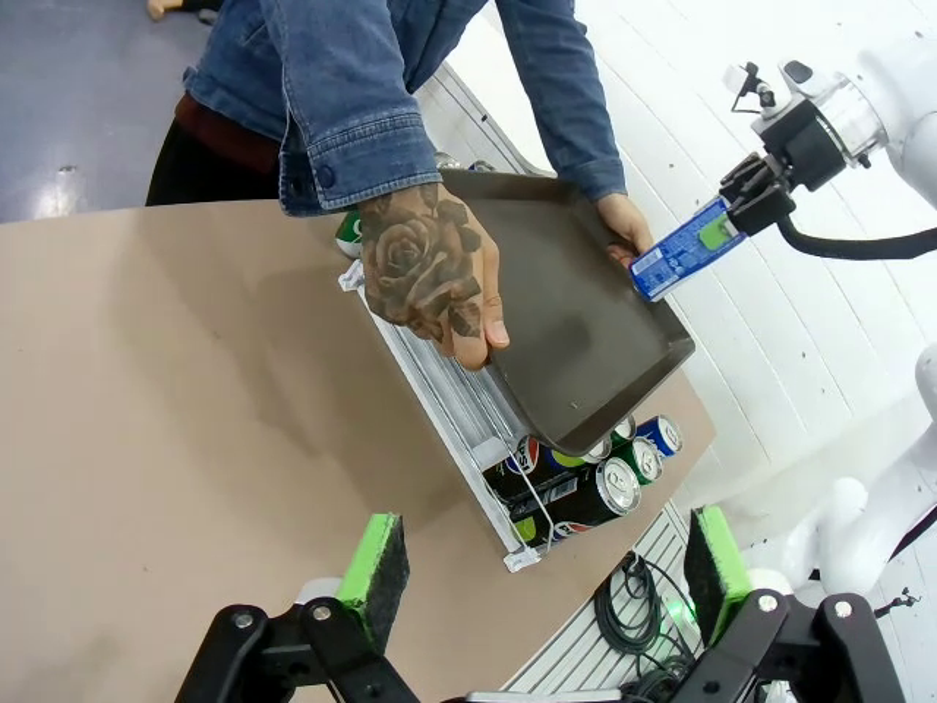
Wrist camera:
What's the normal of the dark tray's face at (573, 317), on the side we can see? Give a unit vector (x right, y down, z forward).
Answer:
x=0.61, y=-0.48, z=-0.63
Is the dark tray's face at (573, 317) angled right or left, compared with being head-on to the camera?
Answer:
Right.
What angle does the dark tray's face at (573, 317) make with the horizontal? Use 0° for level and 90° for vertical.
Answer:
1°.
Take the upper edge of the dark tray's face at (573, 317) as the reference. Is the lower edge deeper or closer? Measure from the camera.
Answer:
Closer.
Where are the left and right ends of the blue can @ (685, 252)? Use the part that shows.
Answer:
(635, 287) and (735, 216)
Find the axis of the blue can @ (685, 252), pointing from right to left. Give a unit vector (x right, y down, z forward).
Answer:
x=-0.60, y=0.47, z=0.64
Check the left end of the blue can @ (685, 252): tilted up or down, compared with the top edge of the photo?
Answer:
Down.
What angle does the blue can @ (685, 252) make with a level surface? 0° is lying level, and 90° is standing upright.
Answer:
89°.
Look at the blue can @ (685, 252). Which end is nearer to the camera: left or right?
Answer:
The right end.
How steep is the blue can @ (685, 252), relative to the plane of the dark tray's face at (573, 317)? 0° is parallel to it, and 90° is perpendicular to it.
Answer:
89°.
